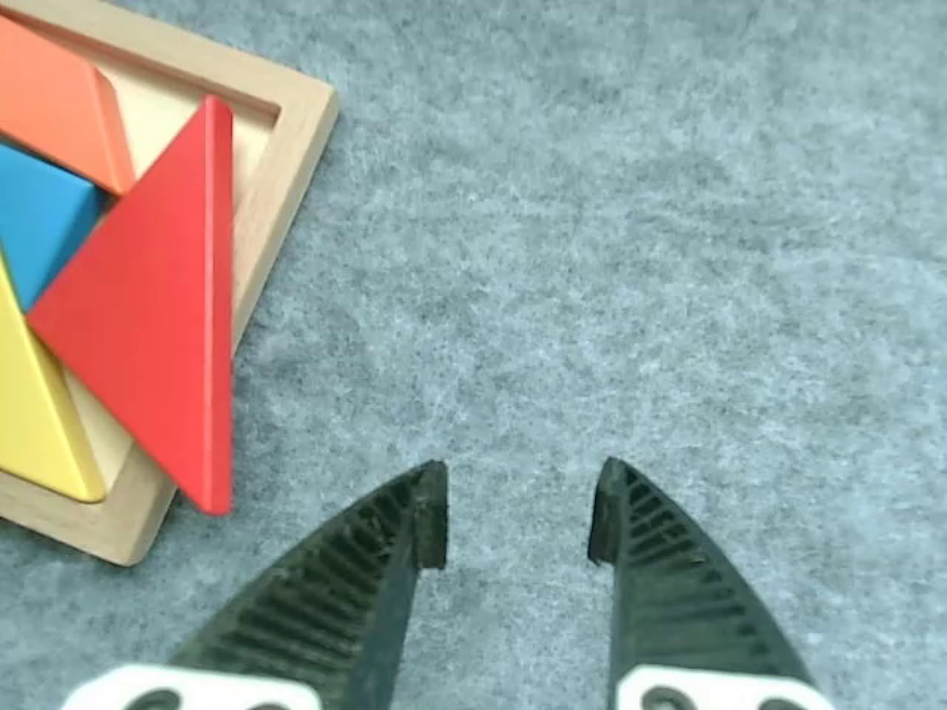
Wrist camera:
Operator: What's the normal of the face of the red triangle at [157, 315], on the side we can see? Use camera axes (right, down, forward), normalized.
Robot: x=-0.30, y=-0.15, z=-0.94
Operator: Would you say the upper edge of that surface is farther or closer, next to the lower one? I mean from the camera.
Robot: Farther
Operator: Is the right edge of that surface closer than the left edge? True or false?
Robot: True
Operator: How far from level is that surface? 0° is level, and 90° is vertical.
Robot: 15°
